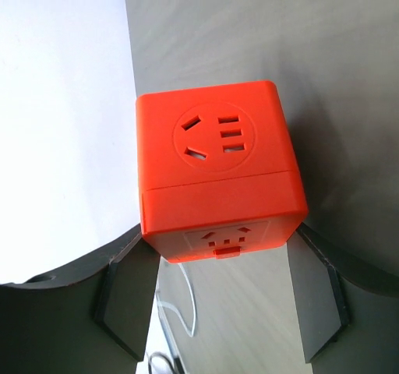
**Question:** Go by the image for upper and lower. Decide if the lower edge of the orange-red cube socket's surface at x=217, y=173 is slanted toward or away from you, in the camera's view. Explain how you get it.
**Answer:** Normal (right, down, forward): (-0.11, -0.39, -0.91)
Result: toward

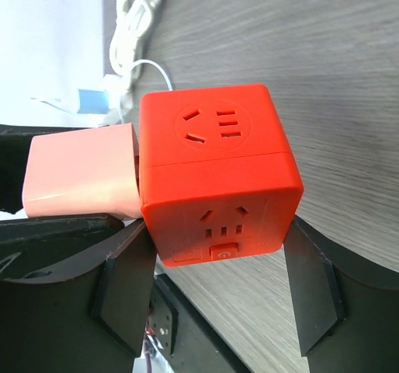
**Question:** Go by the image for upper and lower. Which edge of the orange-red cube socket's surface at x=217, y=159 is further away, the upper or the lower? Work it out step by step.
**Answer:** Normal (right, down, forward): (-0.04, -0.58, -0.81)
Result: upper

